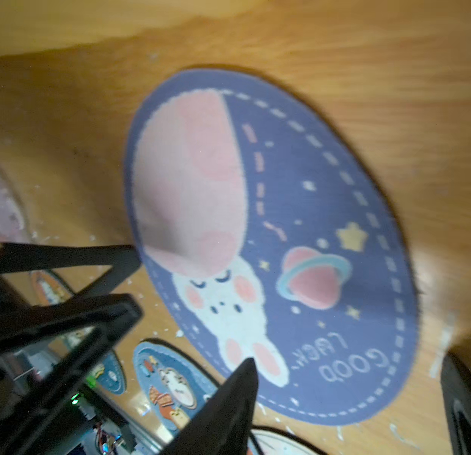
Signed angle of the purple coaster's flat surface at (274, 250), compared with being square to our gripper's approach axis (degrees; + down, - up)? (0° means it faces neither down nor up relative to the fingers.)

-3

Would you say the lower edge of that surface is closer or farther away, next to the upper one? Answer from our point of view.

farther away

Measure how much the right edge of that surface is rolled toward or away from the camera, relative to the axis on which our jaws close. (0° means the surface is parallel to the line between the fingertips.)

25° toward

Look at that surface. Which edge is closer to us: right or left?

right

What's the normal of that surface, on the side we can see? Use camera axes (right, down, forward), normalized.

x=-0.71, y=0.36, z=-0.61

